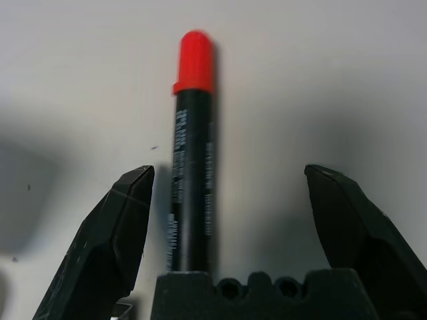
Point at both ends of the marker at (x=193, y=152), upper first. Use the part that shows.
(x=198, y=30) and (x=188, y=270)
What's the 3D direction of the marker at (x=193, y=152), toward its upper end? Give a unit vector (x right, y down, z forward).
(0.03, -0.98, 0.20)
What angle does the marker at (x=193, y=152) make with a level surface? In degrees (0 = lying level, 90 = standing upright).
2 deg
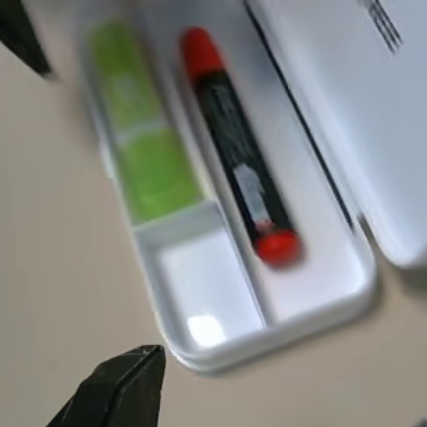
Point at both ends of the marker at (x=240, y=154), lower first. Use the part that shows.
(x=284, y=265) and (x=190, y=29)
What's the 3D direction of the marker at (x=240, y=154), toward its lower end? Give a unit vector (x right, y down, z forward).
(0.28, 0.79, -0.54)
